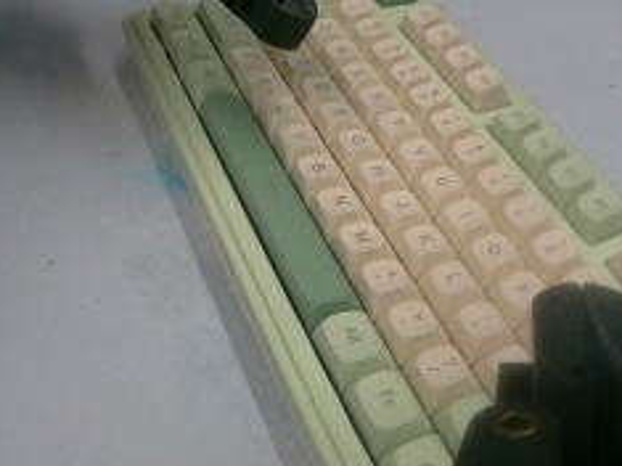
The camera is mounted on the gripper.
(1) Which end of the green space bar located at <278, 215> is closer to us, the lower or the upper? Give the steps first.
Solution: Ends: lower <335, 321>; upper <213, 95>
Axis, upper to lower (right, down, forward): [0.34, 0.64, -0.69]
Result: Lower.
